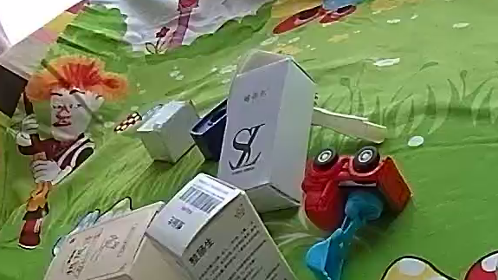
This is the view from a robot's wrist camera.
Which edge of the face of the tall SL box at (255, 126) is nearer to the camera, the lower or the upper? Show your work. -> Normal (right, down, forward): x=-0.60, y=-0.41, z=-0.69
Result: Lower.
